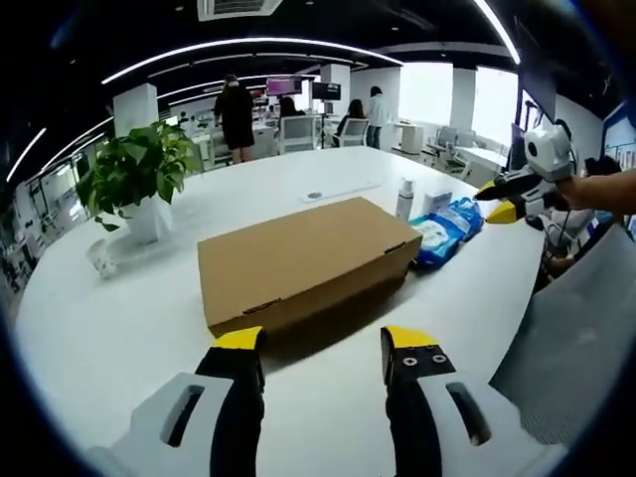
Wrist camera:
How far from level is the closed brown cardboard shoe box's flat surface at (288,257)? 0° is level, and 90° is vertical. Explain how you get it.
Normal (right, down, forward): x=-0.02, y=-0.81, z=-0.59
Up: x=-0.02, y=-0.81, z=-0.59
Result: 0 degrees
